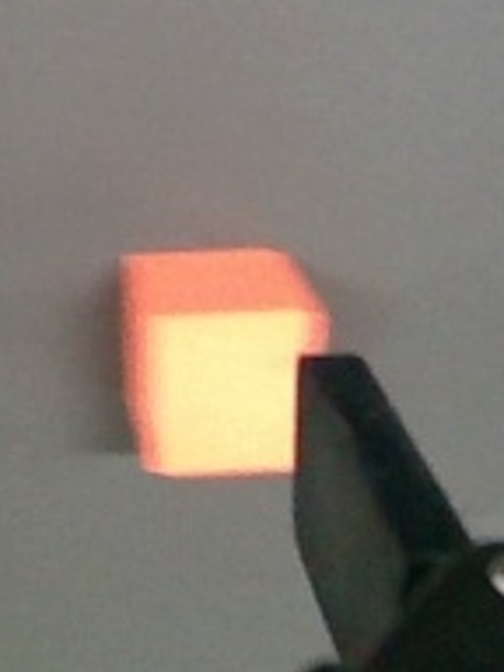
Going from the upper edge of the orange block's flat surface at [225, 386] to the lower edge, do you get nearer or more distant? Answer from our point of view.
more distant

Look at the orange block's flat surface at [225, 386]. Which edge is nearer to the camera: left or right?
the left edge

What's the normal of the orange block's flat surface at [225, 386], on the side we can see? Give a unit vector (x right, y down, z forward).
(0.23, 0.37, -0.90)

